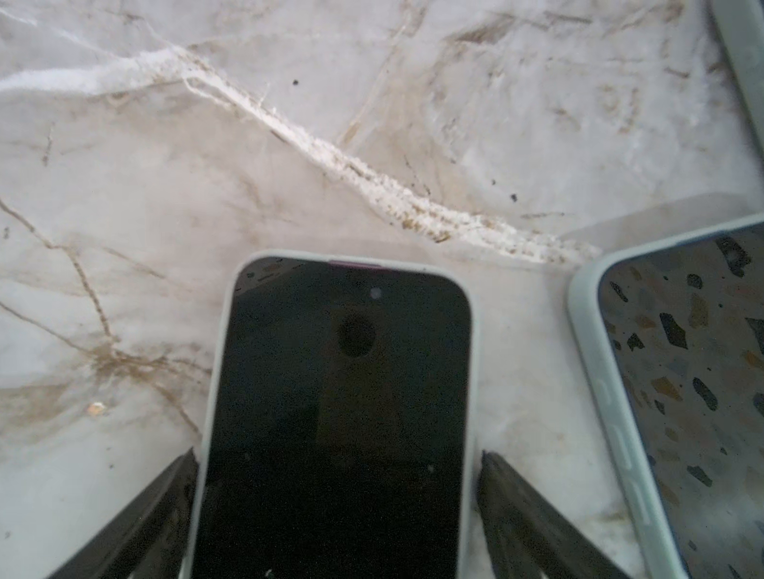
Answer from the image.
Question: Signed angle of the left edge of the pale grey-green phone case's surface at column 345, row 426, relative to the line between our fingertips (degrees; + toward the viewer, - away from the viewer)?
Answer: -1

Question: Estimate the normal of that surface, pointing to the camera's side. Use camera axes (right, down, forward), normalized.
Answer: [0.12, -0.12, -0.99]

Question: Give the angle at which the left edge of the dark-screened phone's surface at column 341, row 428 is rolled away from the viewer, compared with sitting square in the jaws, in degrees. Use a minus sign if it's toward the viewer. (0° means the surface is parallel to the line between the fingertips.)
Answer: 1

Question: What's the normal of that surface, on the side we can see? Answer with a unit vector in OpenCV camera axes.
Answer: [0.13, -0.12, -0.99]

